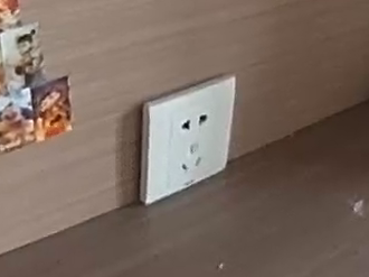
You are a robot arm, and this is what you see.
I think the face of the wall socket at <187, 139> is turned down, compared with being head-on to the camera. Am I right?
Yes
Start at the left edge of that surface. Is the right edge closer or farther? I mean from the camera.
Farther
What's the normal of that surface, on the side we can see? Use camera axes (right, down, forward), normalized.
(0.65, 0.40, -0.64)
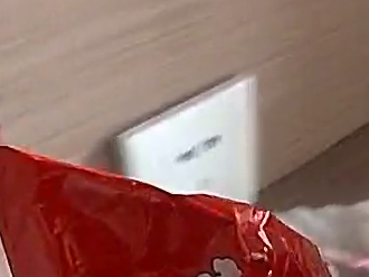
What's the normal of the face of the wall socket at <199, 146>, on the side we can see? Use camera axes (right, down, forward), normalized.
(0.67, 0.30, -0.68)
